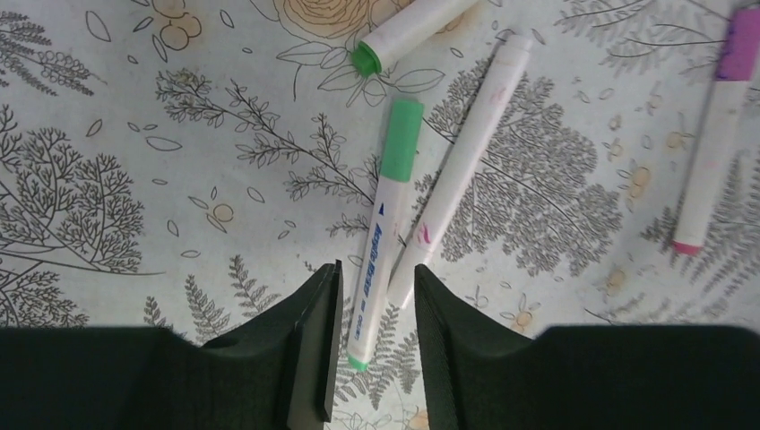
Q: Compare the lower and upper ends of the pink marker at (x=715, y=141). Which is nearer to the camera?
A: upper
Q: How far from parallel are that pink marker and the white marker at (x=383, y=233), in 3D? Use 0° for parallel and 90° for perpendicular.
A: 13°
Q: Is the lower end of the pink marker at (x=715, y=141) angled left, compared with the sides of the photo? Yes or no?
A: yes
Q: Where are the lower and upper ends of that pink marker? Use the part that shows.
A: (x=687, y=254) and (x=750, y=8)
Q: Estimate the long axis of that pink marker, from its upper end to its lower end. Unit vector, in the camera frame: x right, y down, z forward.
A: [0.05, 0.94, 0.33]
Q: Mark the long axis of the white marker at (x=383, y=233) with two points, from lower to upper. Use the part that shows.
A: (x=356, y=369) and (x=409, y=100)
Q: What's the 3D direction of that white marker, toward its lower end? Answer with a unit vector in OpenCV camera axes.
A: [-0.18, 0.94, 0.29]
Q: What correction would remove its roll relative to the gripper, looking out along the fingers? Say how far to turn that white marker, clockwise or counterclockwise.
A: turn it 12° counterclockwise
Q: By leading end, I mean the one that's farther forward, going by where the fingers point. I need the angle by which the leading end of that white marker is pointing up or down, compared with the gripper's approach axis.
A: 57° up
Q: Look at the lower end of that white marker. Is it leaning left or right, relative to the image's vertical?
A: left
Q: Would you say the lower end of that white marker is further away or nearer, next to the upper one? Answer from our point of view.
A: further away
